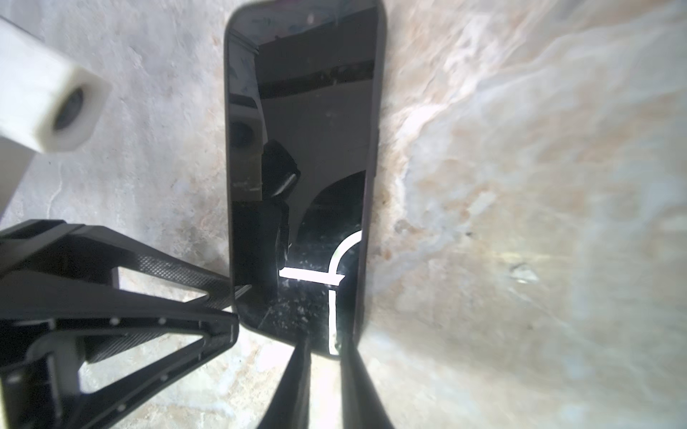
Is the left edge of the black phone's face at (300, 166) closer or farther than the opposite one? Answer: Farther
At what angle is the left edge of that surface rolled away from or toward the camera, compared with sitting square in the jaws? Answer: Away by 21°
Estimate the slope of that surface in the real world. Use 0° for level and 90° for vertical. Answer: 1°
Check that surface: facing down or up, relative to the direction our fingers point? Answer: Up
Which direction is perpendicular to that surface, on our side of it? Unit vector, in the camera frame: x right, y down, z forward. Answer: (-0.28, 0.14, -0.95)
